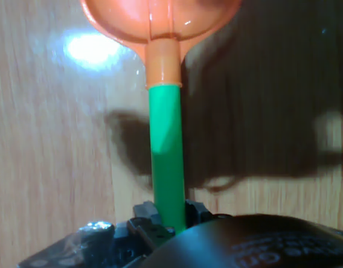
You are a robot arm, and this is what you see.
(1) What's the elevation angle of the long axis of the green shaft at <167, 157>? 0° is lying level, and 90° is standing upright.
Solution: 23°
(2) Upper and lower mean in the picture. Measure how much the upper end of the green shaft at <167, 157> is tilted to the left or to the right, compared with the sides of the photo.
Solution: left by 3°
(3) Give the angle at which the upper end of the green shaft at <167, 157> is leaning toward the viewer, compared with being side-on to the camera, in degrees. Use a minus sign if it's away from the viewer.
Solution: 0
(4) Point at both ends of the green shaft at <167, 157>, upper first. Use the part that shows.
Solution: <164, 85> and <172, 233>
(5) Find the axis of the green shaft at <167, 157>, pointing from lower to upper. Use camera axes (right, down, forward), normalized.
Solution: [-0.05, -1.00, 0.08]
